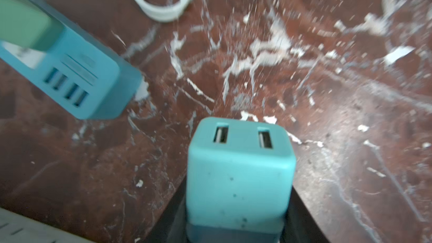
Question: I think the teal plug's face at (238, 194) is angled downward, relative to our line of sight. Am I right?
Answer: yes

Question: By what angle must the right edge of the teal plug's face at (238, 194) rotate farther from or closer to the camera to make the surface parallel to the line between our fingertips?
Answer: turn it farther from the camera by 2 degrees

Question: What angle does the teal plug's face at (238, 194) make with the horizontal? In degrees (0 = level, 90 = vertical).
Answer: 22 degrees

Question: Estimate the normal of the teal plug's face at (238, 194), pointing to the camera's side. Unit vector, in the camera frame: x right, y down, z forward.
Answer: x=-0.15, y=0.42, z=-0.89

